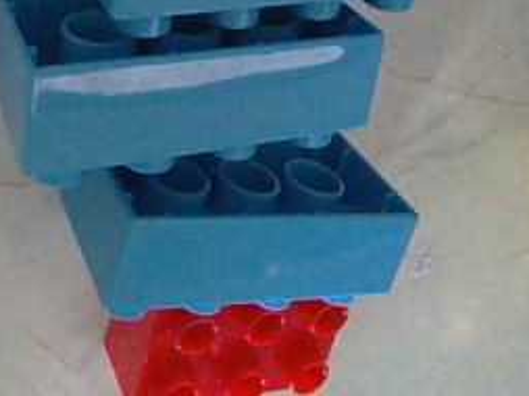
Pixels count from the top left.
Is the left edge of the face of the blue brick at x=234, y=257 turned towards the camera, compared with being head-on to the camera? yep
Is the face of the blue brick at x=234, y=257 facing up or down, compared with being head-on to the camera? down
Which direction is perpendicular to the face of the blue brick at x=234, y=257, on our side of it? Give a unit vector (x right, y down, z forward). [0.44, 0.59, -0.68]
